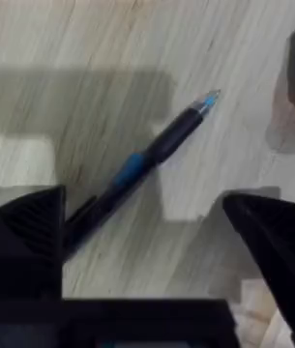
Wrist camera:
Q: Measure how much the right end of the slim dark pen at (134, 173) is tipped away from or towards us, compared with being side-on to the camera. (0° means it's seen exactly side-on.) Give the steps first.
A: Ends: right (218, 91); left (56, 249)
Axis, left to right (right, down, forward): x=0.70, y=-0.70, z=0.11
Result: 5 degrees away
